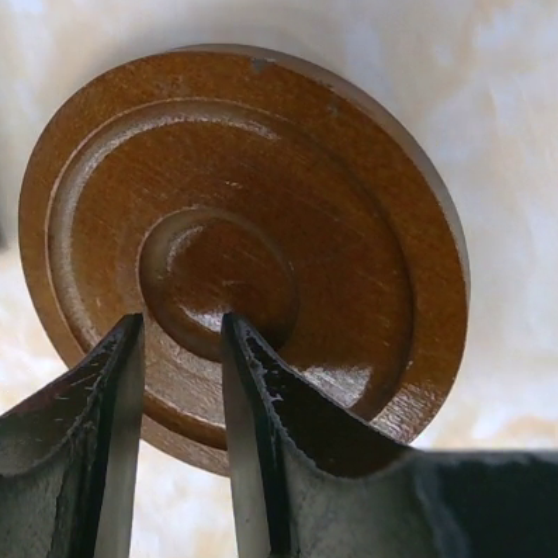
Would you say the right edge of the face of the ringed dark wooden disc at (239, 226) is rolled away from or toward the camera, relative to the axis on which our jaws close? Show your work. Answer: Normal (right, down, forward): x=-0.34, y=0.42, z=-0.84
Line between the fingertips: x=0.99, y=0.00, z=0.14
Result: Toward
